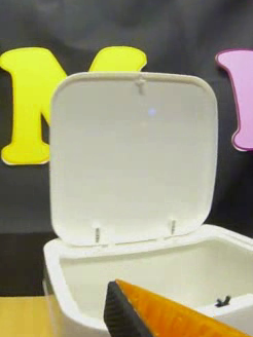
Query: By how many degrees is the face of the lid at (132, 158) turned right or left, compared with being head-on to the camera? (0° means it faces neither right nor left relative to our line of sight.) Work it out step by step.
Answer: Normal (right, down, forward): [0.32, 0.16, -0.93]
Result: 20 degrees right
